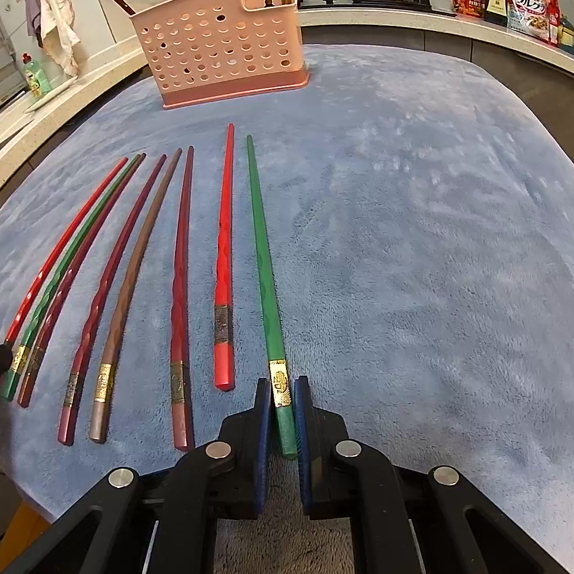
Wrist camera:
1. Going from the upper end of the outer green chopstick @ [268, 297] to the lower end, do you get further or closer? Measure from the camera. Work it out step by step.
Ends: lower [291, 459]; upper [249, 135]
Axis, upper to lower (right, down, forward): (0.14, 0.80, -0.59)
Result: closer
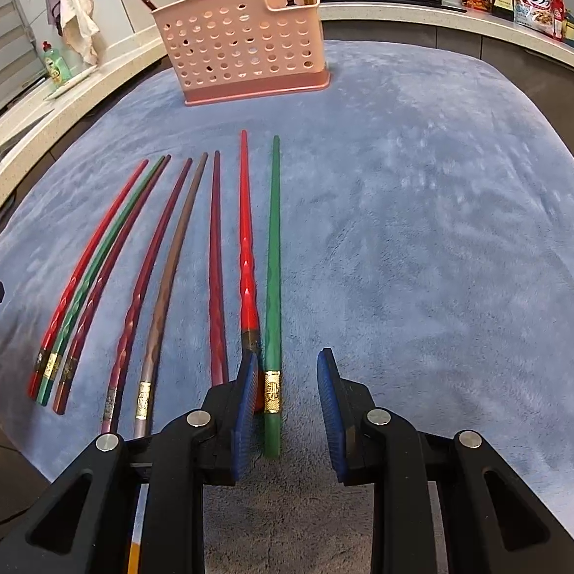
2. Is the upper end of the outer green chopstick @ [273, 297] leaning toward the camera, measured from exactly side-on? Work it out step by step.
Ends: upper [276, 135]; lower [272, 458]
Axis, lower to upper (right, down, forward): (-0.01, -0.85, 0.53)
Result: no
